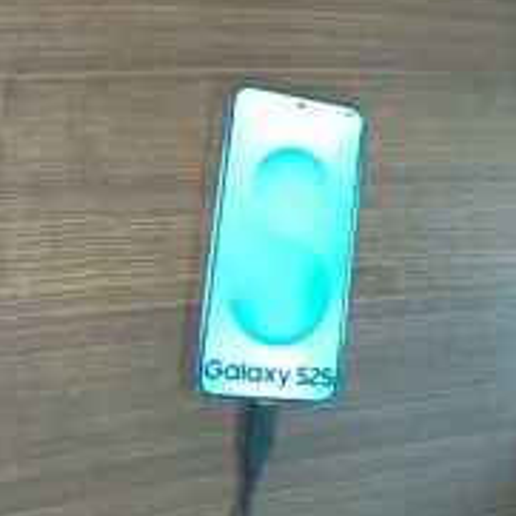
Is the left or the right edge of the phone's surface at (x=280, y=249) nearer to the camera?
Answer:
the left edge
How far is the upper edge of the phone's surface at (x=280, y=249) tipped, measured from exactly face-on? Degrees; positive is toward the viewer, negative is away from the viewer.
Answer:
-2
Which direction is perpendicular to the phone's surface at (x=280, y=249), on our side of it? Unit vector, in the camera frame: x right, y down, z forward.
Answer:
x=0.33, y=-0.02, z=-0.94
